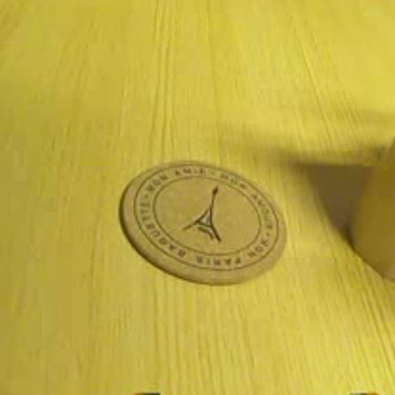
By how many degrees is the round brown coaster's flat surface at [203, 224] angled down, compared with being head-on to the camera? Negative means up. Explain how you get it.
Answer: Normal (right, down, forward): [0.24, -0.64, -0.73]
Result: -39
